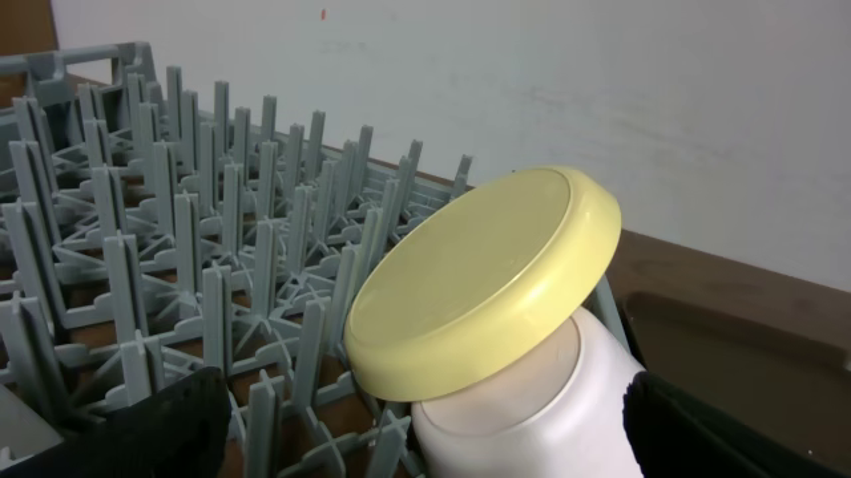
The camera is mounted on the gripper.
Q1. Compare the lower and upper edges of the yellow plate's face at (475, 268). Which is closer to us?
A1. The lower edge.

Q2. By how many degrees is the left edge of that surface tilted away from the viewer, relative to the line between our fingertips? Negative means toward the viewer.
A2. 36

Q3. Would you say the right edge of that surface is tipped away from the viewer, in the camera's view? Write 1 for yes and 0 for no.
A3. 0

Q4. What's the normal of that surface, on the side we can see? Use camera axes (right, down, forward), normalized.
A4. [-0.58, -0.75, -0.33]

